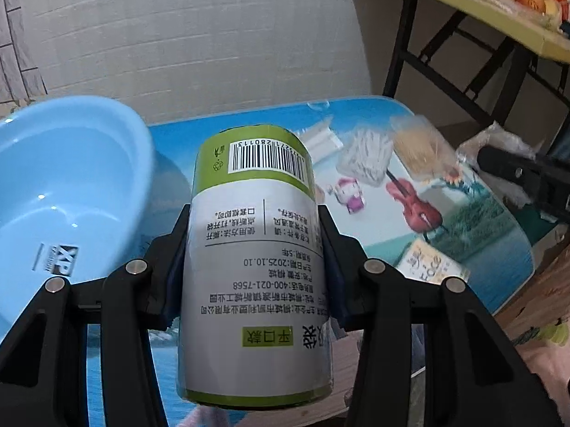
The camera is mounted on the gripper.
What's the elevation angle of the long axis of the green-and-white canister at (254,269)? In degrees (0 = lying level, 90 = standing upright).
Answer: 14 degrees
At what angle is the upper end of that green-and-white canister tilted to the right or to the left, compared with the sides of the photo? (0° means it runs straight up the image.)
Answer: 0 degrees
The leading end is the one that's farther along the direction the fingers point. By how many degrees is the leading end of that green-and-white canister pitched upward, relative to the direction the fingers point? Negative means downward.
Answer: 36
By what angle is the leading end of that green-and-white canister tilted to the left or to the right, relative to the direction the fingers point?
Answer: 0 degrees
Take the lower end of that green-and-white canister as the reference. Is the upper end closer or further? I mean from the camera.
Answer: further
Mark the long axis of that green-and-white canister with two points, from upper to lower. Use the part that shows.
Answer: (254,124) and (254,410)
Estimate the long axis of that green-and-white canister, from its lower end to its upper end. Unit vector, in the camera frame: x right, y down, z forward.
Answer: x=-0.06, y=-0.92, z=0.40
